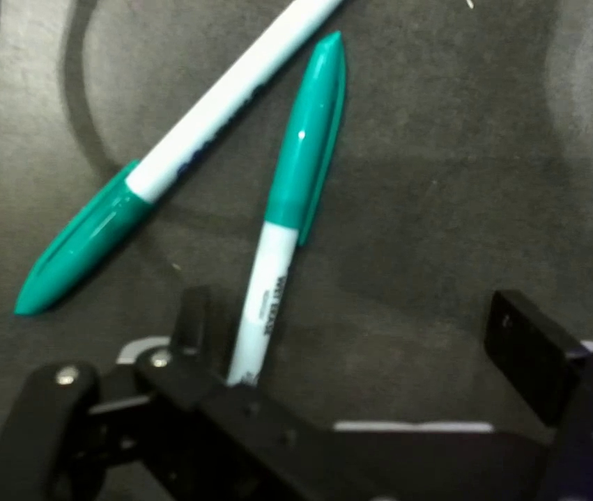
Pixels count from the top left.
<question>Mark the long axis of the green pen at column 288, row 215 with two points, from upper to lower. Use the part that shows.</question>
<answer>column 339, row 32 and column 240, row 386</answer>
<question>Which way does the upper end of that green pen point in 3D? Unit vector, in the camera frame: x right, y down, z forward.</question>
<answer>[0.27, -0.95, -0.16]</answer>
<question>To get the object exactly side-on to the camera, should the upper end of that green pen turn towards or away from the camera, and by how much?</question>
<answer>turn it away from the camera by 6°</answer>
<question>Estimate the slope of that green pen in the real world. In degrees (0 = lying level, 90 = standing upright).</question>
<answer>1°</answer>
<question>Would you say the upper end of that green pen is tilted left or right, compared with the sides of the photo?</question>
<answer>right</answer>
